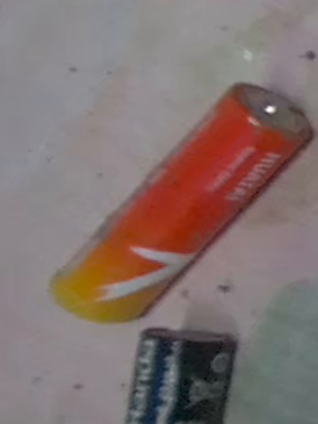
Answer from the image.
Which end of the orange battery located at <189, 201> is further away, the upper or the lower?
the lower end
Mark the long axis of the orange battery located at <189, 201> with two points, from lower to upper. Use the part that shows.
<89, 320> and <280, 94>
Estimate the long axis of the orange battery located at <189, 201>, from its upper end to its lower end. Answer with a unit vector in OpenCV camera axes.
[-0.44, 0.70, 0.57]
